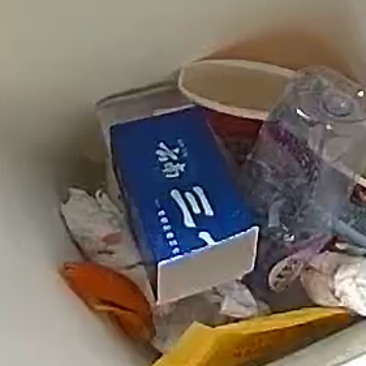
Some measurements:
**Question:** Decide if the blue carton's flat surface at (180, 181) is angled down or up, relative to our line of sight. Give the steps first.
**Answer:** Normal (right, down, forward): [-0.14, -0.56, -0.81]
Result: up

